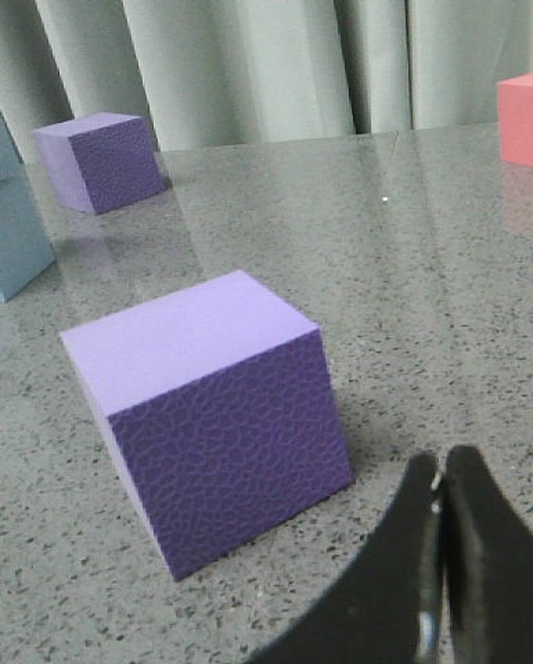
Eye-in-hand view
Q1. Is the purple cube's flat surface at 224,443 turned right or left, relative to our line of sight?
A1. Right.

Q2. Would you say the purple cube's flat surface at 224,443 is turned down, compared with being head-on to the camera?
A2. Yep.

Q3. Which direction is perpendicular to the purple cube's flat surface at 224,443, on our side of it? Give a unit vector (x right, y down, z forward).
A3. [0.38, 0.35, -0.86]

